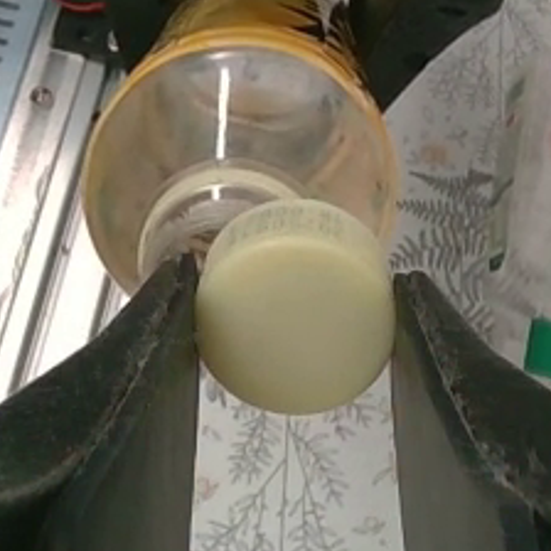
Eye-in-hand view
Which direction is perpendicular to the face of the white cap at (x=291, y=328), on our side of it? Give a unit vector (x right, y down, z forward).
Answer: (0.00, 0.41, -0.91)
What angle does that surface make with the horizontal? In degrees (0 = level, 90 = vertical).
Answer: 41 degrees.
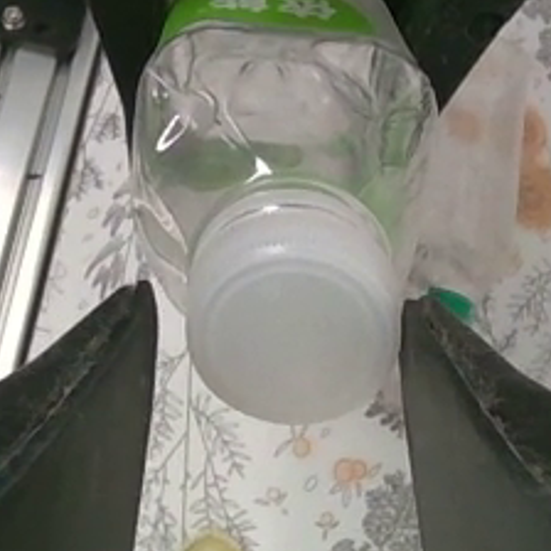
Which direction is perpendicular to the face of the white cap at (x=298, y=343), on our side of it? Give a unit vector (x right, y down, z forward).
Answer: (0.04, 0.52, -0.86)
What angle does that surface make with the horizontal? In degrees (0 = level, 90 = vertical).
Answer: 49 degrees.
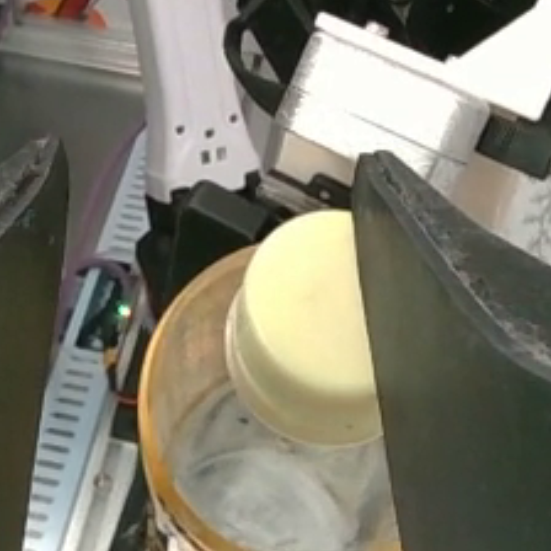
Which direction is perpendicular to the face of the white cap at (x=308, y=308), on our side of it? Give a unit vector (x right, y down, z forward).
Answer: (0.11, -0.43, -0.89)
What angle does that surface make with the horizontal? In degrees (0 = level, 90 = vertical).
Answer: 12 degrees.
